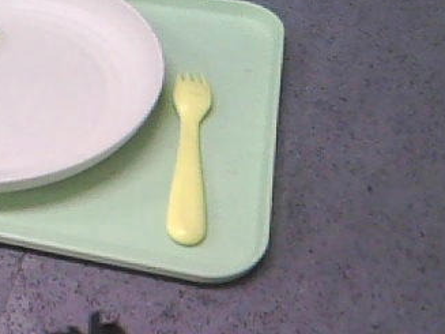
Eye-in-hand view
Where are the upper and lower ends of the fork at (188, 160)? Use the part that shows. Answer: (193, 74) and (184, 244)
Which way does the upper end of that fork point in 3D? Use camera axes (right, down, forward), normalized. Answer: (0.00, -0.71, 0.71)
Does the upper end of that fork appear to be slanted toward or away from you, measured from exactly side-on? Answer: away from me
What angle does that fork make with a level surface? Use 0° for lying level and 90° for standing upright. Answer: 0 degrees
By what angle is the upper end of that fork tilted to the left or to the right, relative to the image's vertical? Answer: to the right by 3 degrees
